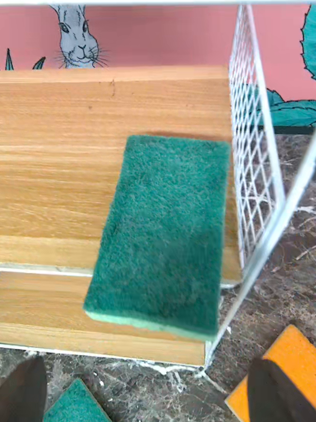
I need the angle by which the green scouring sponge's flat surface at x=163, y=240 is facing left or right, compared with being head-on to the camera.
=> 4 deg left.
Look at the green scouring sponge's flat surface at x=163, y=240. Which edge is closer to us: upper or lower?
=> Lower.
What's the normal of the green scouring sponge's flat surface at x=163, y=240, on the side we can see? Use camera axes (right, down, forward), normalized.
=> (-0.07, -0.51, -0.86)
